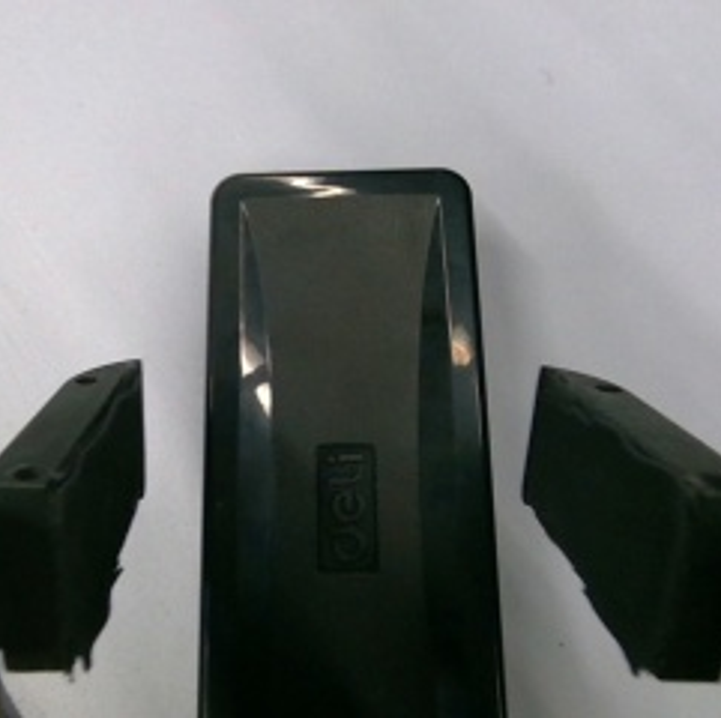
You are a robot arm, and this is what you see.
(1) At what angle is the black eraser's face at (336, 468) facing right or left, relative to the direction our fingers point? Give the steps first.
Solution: Normal (right, down, forward): x=0.07, y=-0.22, z=-0.97
Fingers: x=-0.13, y=-0.31, z=0.94
Result: 5 degrees left
